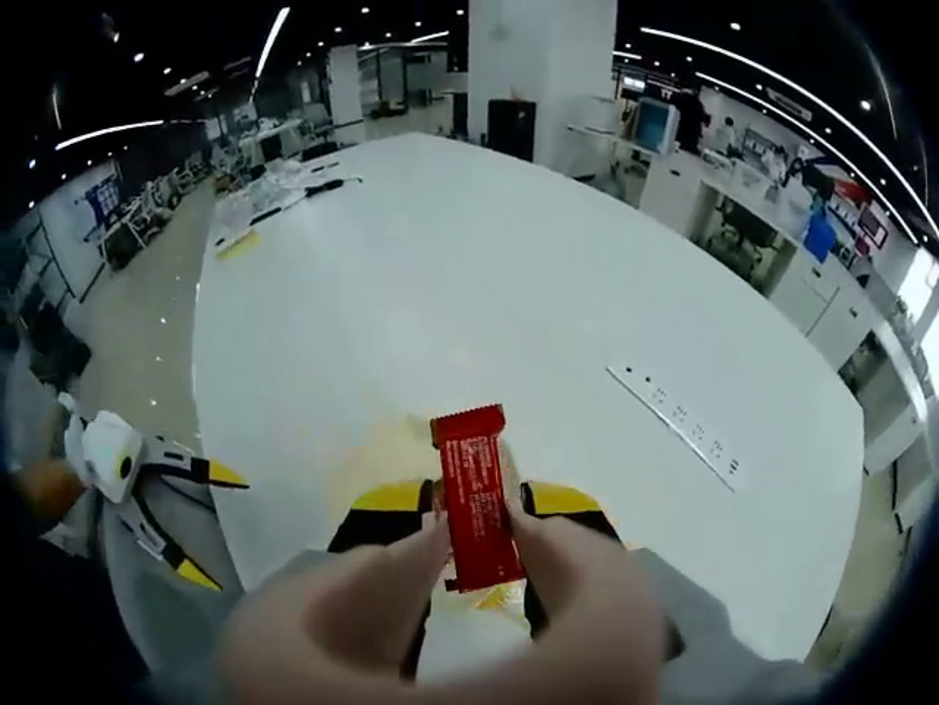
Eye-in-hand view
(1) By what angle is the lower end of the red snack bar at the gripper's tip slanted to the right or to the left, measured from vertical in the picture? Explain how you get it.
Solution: Ends: lower column 492, row 588; upper column 461, row 410
Result: 10 deg right
